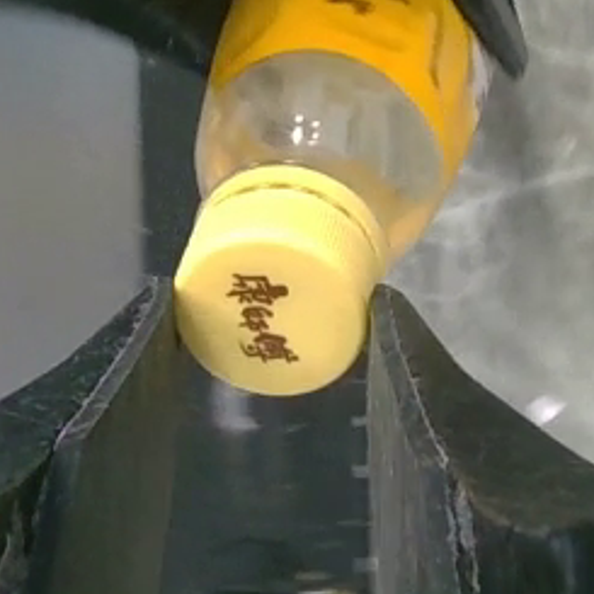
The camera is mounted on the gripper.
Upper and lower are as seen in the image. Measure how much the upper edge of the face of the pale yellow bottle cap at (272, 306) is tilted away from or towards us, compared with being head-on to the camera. Towards by 32 degrees.
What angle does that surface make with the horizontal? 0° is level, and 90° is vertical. 35 degrees.
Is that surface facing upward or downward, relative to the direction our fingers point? Up.
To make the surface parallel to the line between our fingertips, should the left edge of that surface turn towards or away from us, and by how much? Turn it towards us by 8 degrees.
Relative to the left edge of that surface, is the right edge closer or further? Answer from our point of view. Closer.
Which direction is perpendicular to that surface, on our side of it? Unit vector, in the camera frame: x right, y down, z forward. x=-0.16, y=0.52, z=-0.84
